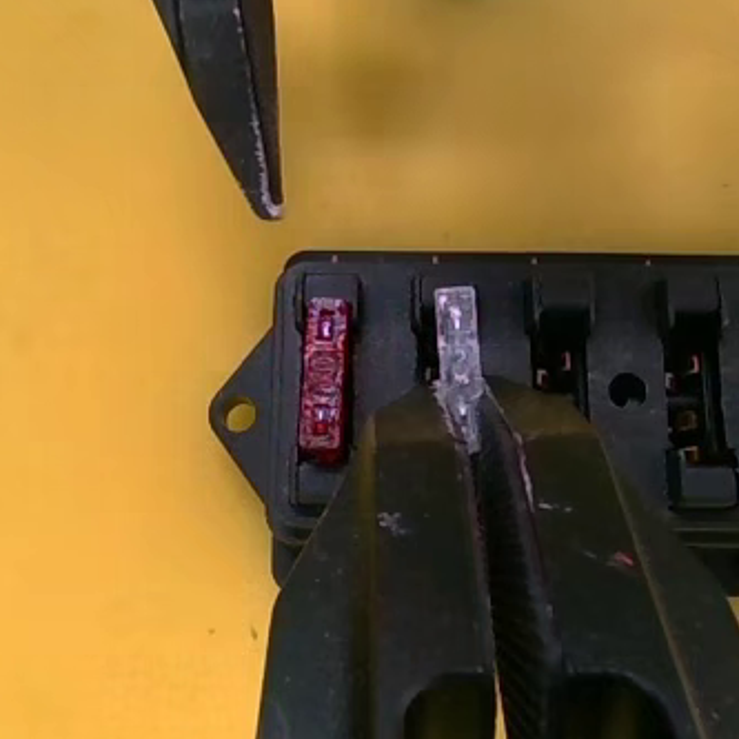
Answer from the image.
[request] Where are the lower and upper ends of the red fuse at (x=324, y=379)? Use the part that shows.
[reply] (x=319, y=462) and (x=329, y=298)
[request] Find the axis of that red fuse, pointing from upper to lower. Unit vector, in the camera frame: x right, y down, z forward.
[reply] [-0.04, 0.97, -0.24]
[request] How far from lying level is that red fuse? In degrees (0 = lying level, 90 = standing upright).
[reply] 1°
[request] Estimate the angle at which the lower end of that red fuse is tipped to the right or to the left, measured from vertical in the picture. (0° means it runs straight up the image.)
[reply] 3° to the left
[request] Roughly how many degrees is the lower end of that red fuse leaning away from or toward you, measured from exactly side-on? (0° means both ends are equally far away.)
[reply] 13° toward me
